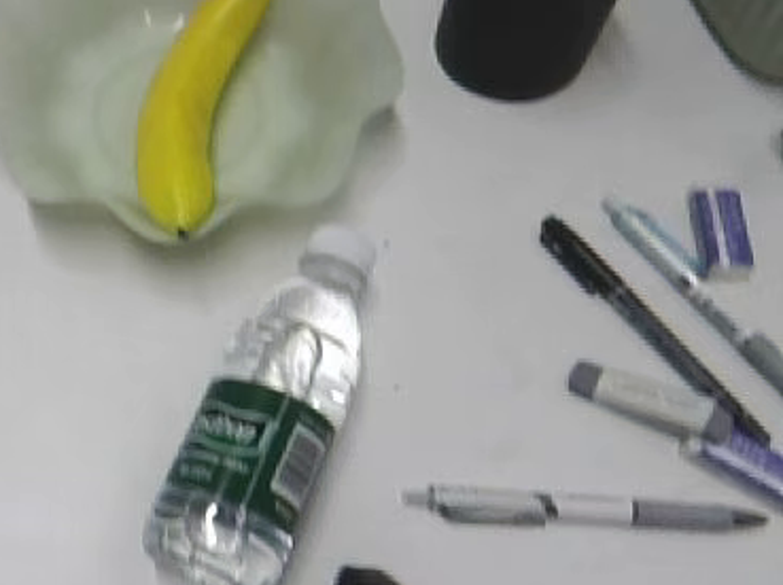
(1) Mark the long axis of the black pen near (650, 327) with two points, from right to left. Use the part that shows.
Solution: (767, 441) and (541, 223)
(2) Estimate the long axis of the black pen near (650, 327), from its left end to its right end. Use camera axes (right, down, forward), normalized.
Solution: (0.64, 0.73, -0.24)
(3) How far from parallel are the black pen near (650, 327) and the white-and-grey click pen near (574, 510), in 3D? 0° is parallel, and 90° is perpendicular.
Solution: 51°
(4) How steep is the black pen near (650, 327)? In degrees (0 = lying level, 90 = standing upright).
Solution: 2°
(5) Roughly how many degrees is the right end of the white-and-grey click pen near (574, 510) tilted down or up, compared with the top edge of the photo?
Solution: down by 3°
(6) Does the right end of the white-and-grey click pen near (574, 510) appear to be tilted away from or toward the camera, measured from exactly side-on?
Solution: away from the camera
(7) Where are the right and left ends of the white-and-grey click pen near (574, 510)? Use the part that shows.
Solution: (767, 520) and (404, 500)
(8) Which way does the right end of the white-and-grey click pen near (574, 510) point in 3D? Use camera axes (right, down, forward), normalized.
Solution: (0.99, 0.04, 0.13)
